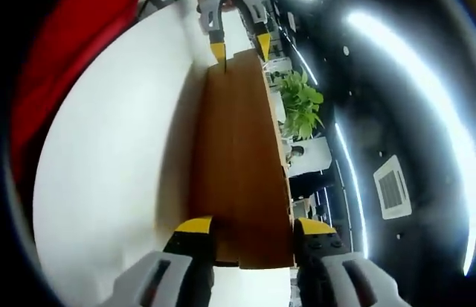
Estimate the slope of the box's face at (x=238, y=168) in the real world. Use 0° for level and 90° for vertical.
85°
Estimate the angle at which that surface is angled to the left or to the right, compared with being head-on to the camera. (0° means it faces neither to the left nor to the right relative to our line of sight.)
to the left by 28°
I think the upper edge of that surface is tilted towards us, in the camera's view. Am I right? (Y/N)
N
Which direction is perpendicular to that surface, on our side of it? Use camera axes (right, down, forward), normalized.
(-0.45, -0.40, -0.80)
